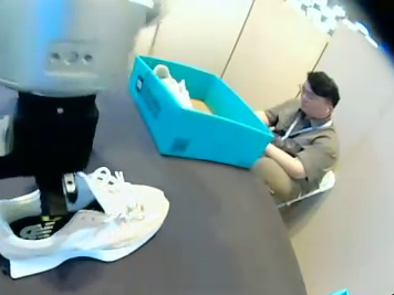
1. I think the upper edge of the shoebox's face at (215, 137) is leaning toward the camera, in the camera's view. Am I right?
Yes.
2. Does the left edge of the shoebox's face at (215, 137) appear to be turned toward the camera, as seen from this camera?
Yes.
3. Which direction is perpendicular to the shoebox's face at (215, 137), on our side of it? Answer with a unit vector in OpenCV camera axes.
[0.35, 0.65, -0.67]
